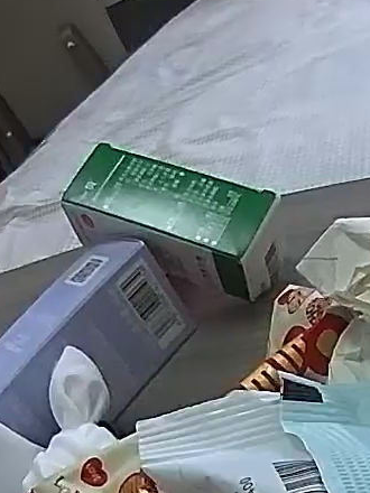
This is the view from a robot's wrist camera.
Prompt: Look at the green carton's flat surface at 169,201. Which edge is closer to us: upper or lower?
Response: lower

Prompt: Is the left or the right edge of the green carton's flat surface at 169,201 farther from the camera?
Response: left

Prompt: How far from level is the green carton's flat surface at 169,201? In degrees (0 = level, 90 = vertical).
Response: 34°

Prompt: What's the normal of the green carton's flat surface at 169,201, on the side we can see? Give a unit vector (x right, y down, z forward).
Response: x=-0.21, y=-0.46, z=-0.86

